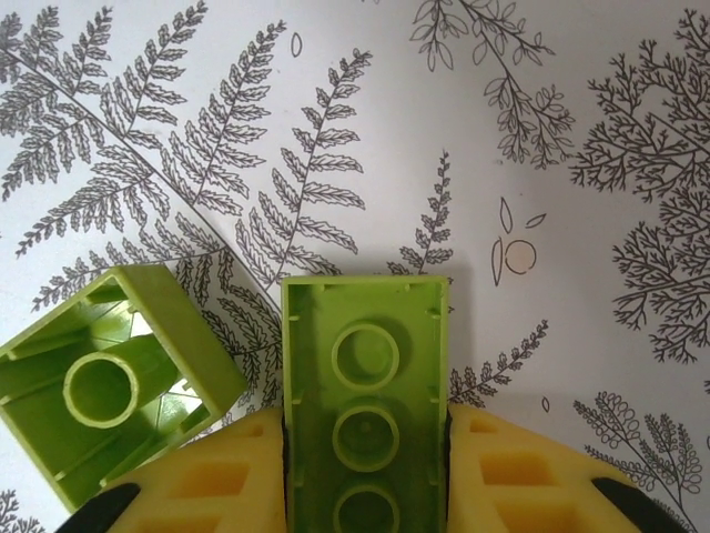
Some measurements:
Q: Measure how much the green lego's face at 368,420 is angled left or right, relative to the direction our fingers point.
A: Right by 1°.
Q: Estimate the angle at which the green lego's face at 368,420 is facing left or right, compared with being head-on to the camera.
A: Right by 3°.
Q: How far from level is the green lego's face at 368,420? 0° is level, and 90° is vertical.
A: 1°.
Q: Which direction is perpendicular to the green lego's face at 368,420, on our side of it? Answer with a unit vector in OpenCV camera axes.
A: x=0.01, y=0.02, z=-1.00
